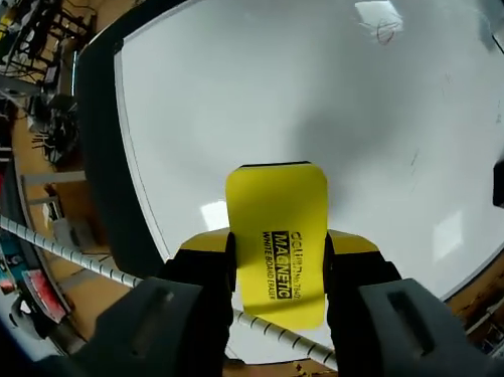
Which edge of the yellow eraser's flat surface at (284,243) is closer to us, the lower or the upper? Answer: The upper edge.
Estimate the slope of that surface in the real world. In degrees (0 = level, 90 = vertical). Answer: 2°.
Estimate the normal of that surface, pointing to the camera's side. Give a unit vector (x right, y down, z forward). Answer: [-0.15, 0.16, -0.98]
